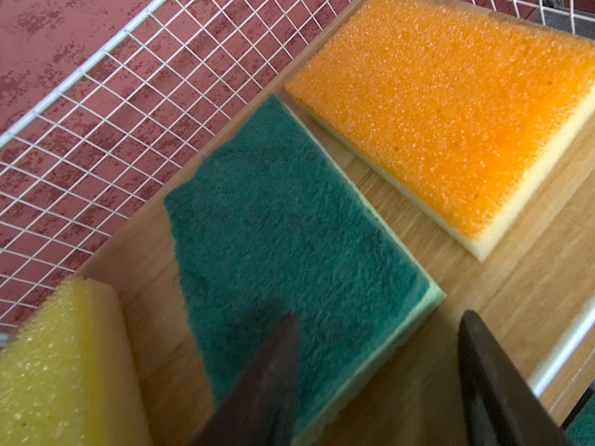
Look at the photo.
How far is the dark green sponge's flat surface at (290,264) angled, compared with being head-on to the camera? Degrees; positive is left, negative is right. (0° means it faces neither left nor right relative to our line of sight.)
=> 37
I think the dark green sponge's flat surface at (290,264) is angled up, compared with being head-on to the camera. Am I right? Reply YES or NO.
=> YES
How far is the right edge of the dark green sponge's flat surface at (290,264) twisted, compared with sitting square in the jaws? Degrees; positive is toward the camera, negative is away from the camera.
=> 24
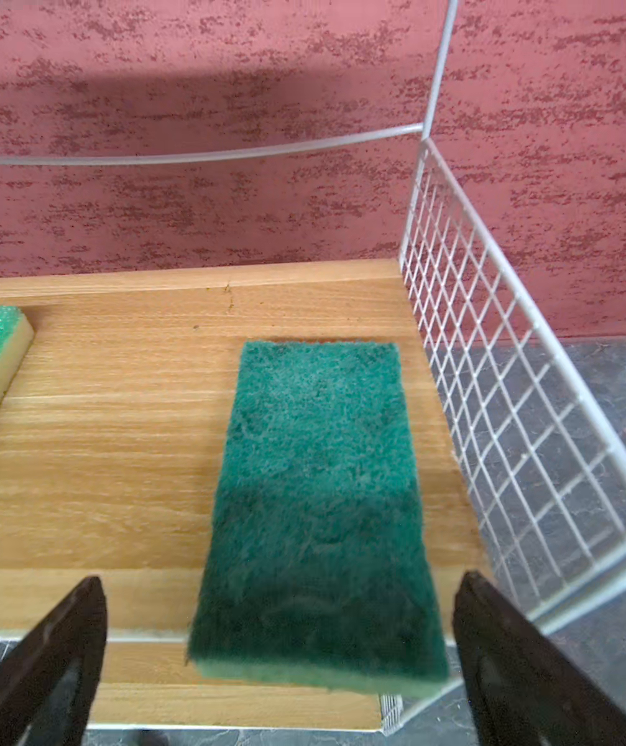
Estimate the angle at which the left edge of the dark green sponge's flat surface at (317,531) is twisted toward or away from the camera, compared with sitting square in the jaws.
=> 5 degrees away from the camera
